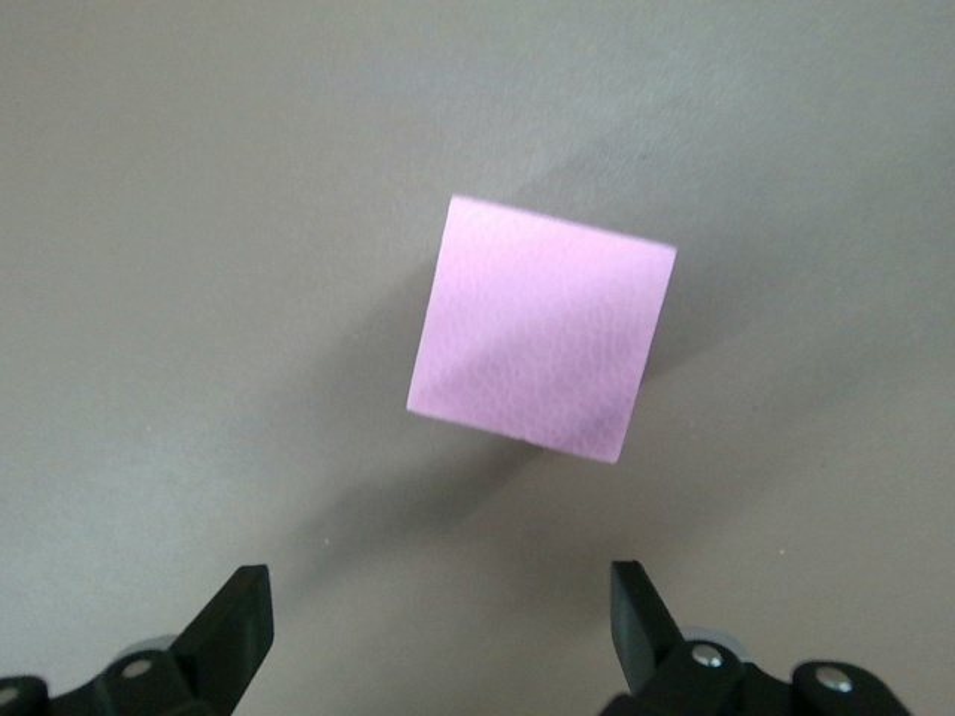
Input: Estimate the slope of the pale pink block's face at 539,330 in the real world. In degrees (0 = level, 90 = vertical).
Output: 3 degrees
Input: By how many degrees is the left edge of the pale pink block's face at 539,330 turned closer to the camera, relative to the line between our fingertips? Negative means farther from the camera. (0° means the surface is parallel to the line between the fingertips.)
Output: -4
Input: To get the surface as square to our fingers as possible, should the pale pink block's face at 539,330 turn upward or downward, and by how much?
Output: turn it up by 1 degree
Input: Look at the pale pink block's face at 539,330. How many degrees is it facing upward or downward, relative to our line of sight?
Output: down by 5 degrees
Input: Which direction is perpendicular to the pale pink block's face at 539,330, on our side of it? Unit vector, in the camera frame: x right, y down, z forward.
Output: x=-0.06, y=0.14, z=-0.99
